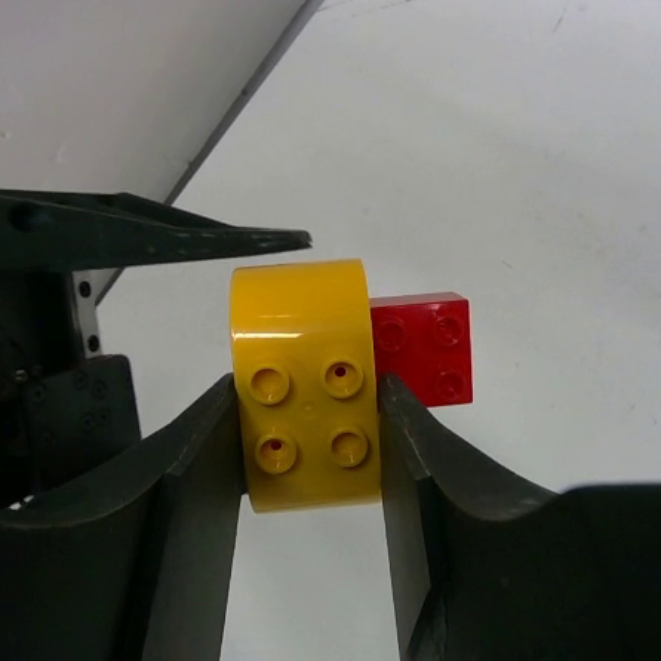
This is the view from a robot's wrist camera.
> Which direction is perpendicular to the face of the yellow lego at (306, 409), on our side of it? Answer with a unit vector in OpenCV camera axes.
x=0.02, y=0.11, z=-0.99
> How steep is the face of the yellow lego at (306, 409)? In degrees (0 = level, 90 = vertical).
40°
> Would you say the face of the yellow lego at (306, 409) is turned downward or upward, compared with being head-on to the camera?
downward
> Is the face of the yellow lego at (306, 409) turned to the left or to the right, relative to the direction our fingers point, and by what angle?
3° to the right
